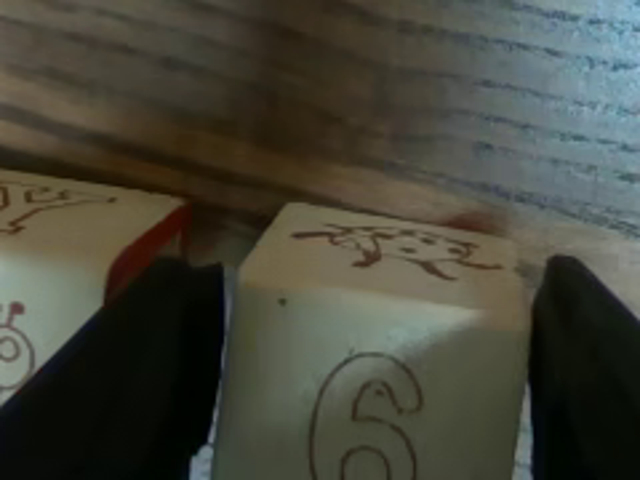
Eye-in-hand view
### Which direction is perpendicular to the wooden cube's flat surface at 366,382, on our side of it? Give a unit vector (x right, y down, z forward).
(-0.12, 0.23, -0.97)

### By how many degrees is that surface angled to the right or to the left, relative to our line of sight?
to the left by 4°

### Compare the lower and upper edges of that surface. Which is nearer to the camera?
the upper edge

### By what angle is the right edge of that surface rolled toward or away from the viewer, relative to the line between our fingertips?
toward the viewer by 5°

